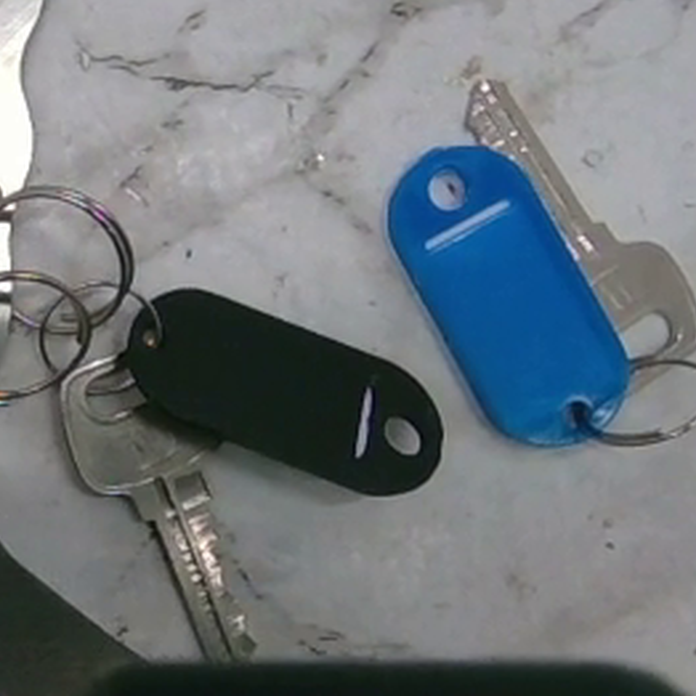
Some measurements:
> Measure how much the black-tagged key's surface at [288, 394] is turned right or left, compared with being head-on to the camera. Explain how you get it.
Normal (right, down, forward): (0.43, -0.15, -0.89)
Result: 23 degrees right
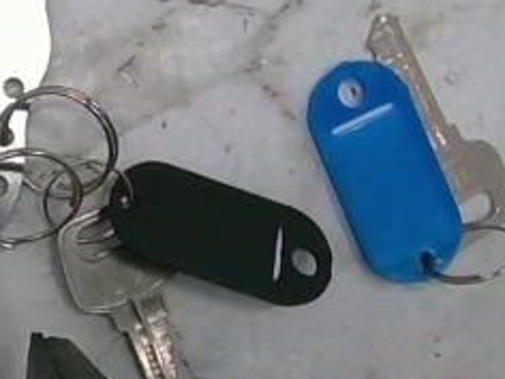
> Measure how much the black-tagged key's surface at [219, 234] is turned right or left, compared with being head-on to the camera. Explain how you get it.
Normal (right, down, forward): (0.45, -0.16, -0.88)
Result: 25 degrees right
